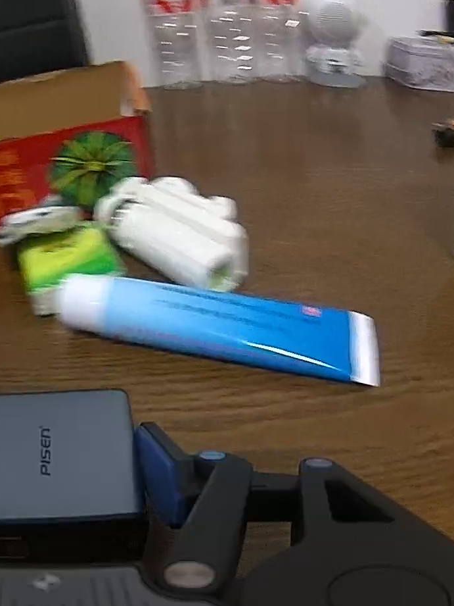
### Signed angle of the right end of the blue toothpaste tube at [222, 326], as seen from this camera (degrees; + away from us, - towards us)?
0

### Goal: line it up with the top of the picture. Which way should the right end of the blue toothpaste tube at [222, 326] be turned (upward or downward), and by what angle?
Turn it upward by 11°

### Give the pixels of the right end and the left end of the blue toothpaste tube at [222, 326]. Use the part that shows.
[384, 357] and [57, 297]

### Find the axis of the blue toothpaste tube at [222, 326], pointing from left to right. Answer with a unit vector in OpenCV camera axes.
(0.99, 0.17, 0.01)

